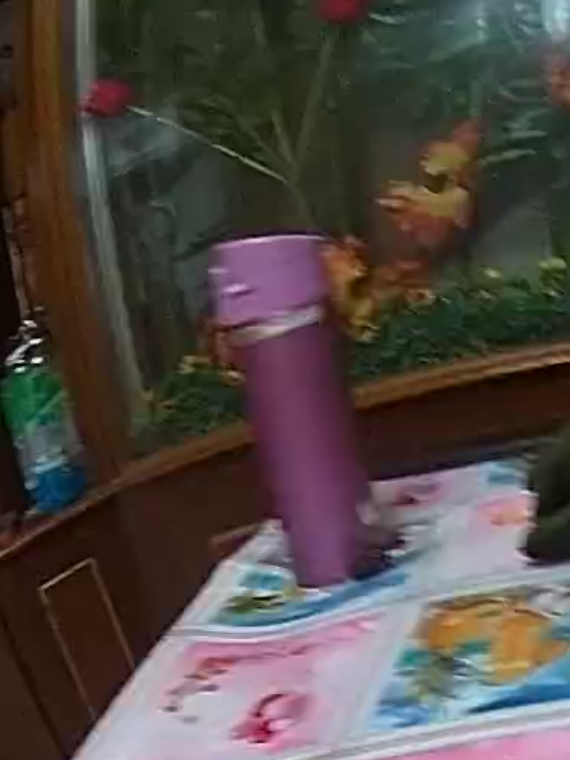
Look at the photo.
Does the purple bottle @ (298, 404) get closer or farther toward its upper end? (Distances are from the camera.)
Closer.

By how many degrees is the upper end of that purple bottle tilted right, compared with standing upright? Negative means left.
-2

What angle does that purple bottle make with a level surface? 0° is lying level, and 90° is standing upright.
88 degrees.

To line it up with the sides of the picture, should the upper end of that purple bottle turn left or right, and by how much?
Turn it 15 degrees right.

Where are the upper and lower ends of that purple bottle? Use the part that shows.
(258, 229) and (350, 580)

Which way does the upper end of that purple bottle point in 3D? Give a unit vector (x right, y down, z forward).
(-0.31, -0.94, -0.11)

